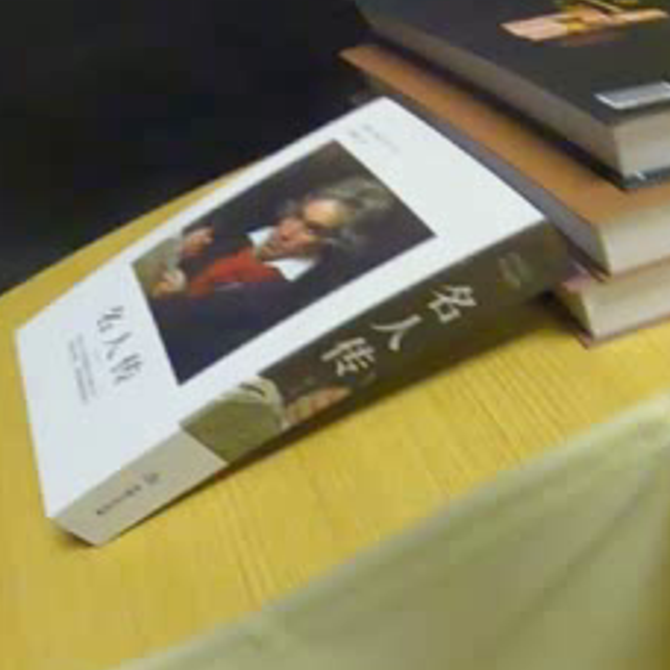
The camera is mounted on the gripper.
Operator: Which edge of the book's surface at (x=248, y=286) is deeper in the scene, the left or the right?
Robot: Left
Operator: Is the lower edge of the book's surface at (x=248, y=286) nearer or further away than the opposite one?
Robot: Nearer
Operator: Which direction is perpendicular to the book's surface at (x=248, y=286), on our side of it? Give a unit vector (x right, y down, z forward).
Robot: [-0.48, -0.59, -0.65]
